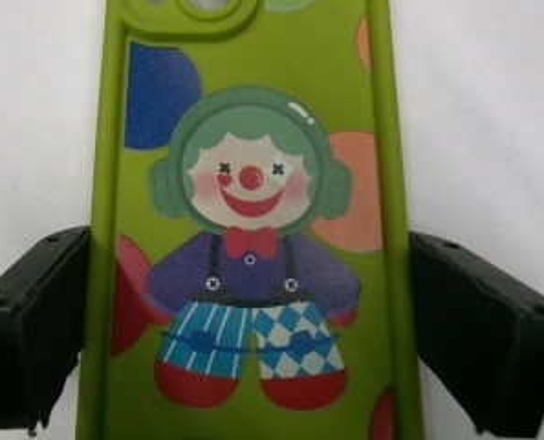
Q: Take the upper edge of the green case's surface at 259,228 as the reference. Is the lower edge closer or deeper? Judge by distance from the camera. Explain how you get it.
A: Normal (right, down, forward): (0.14, -0.18, -0.97)
Result: closer
